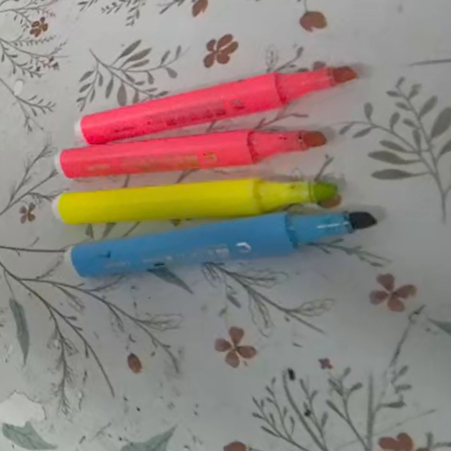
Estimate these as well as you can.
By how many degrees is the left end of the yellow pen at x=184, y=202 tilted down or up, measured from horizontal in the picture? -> Down by 4°
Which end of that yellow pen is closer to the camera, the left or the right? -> Right
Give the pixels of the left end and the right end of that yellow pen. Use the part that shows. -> x=56, y=210 and x=338, y=192
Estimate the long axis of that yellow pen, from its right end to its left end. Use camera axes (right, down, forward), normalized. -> x=-0.93, y=0.06, z=0.36
